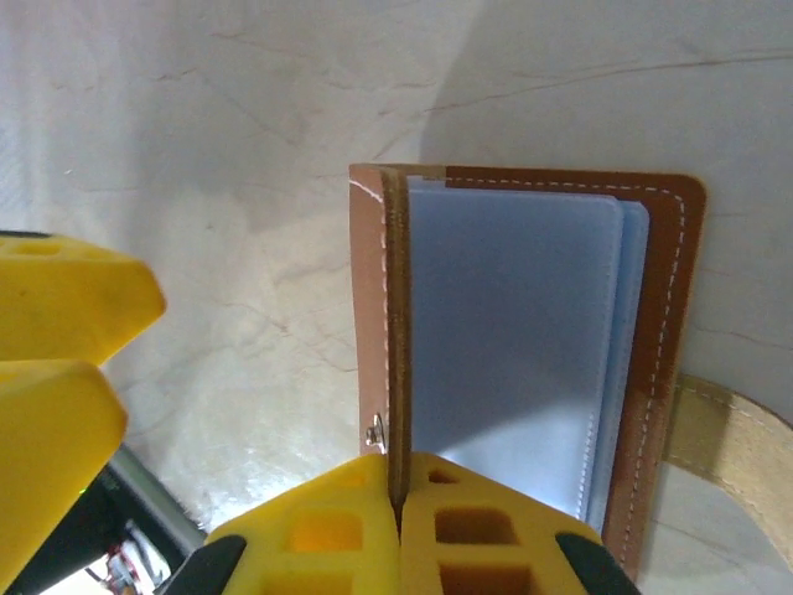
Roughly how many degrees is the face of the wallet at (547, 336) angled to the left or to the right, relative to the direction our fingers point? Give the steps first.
Normal (right, down, forward): (-0.42, 0.27, -0.87)
Fingers: (-0.01, -0.44, 0.90)
Result: 25 degrees left
